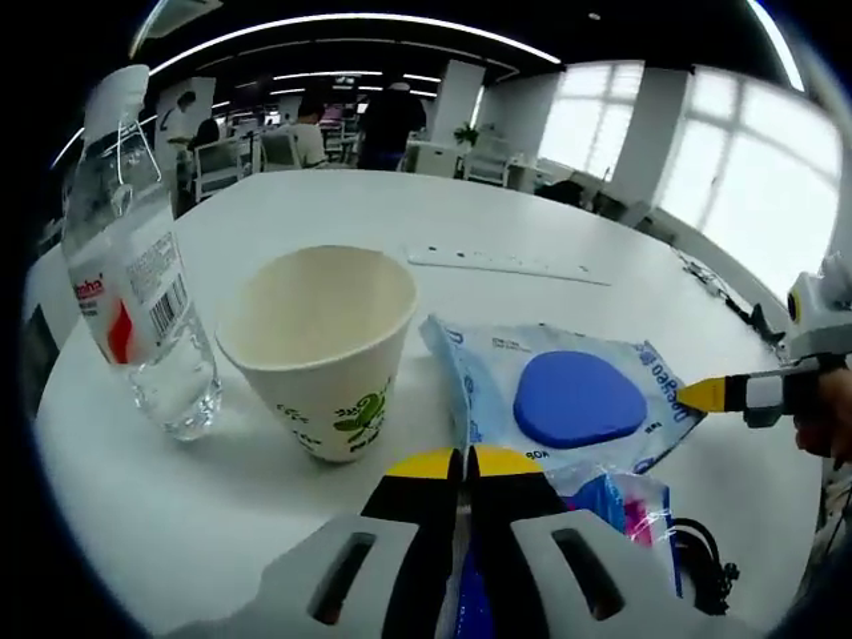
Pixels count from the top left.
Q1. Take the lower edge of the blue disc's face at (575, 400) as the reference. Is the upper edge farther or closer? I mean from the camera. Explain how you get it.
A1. Normal (right, down, forward): x=0.13, y=-0.76, z=-0.64
Result: Farther

